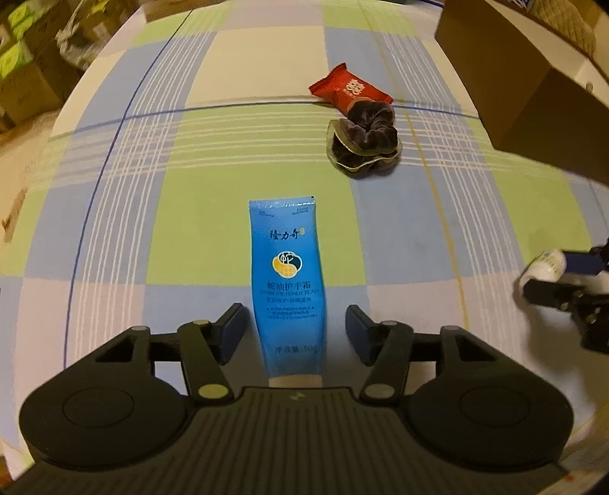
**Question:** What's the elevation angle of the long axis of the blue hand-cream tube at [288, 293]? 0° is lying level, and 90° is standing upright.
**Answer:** 9°

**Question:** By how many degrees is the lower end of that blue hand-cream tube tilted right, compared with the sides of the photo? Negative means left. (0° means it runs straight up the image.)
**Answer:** 4

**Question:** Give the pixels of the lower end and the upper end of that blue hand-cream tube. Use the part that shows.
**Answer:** [296, 388] and [282, 198]

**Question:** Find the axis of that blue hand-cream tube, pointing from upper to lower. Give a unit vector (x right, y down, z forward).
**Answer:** x=0.08, y=0.98, z=-0.20

